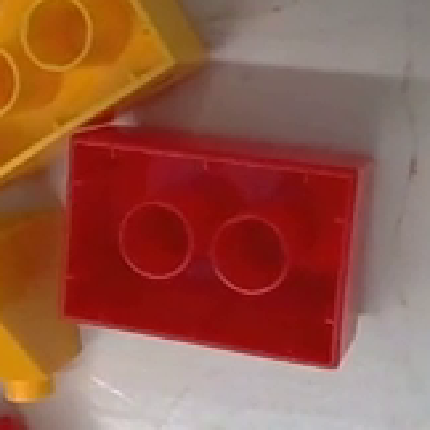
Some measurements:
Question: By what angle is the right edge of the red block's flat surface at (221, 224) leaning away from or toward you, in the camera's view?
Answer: 16 deg toward

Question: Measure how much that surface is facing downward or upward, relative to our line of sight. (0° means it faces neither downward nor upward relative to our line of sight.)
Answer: 8 deg down

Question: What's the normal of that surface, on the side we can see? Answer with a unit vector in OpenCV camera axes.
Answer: [-0.29, 0.12, -0.95]

